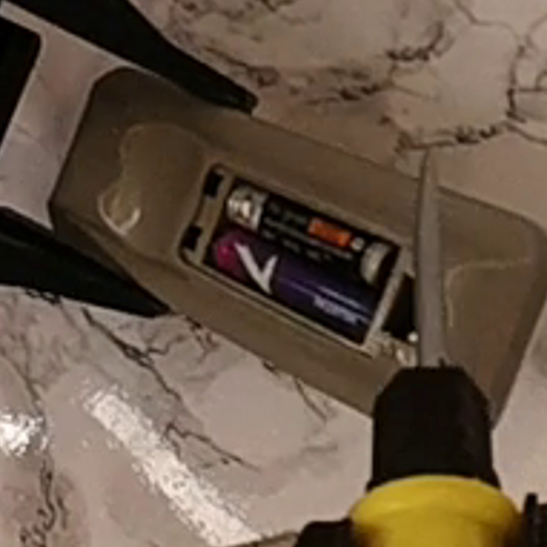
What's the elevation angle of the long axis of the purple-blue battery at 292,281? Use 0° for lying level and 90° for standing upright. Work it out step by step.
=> Ends: left 212,241; right 372,320
Axis, right to left (right, down, forward): (-0.75, -0.37, 0.55)
Up: (-0.42, -0.25, -0.87)
Result: 4 deg
